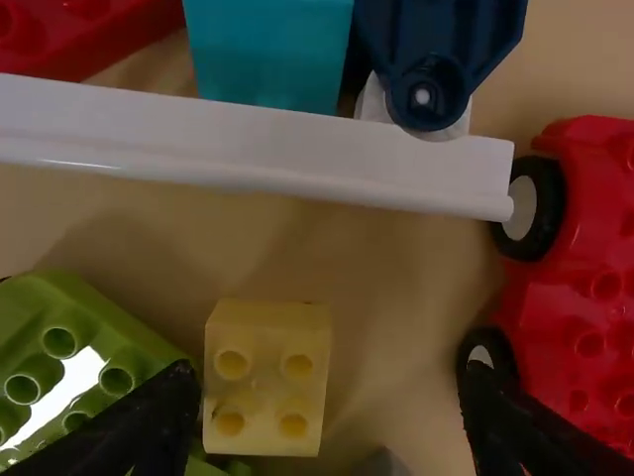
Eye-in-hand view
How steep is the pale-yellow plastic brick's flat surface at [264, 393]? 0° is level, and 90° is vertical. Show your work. Normal (right, down, forward): (0.04, 0.16, -0.99)
Up: (0.03, 0.20, -0.98)
Result: 2°
